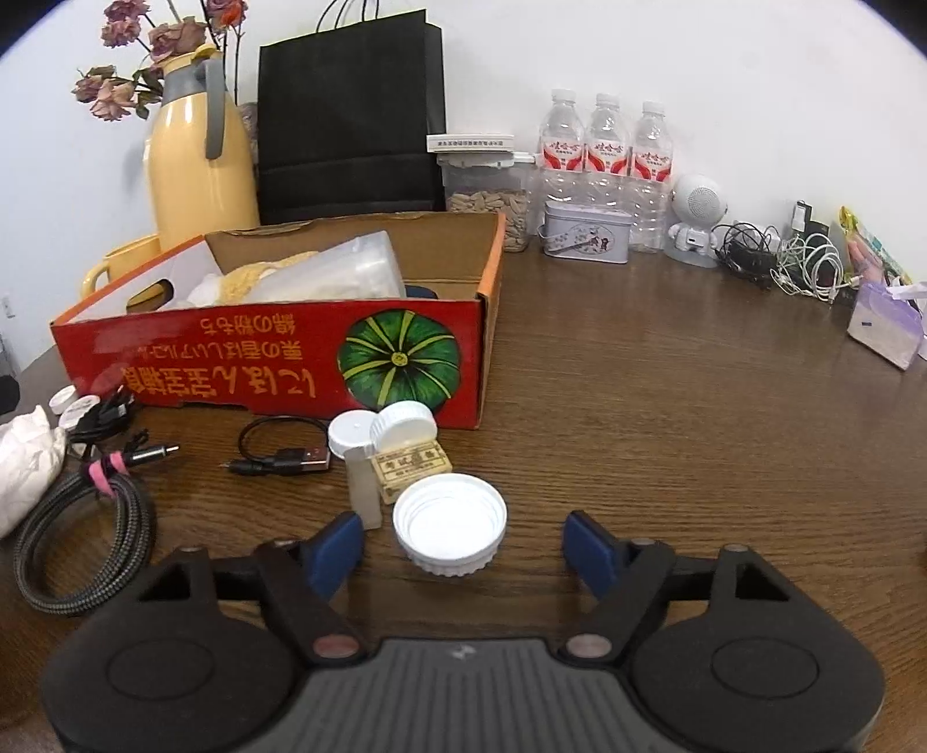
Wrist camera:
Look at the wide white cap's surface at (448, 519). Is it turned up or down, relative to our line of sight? up
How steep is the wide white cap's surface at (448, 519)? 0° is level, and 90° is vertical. 11 degrees
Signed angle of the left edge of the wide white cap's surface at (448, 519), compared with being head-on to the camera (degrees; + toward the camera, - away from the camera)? -5
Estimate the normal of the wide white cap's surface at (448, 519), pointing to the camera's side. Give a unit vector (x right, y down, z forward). [-0.05, -0.74, -0.67]
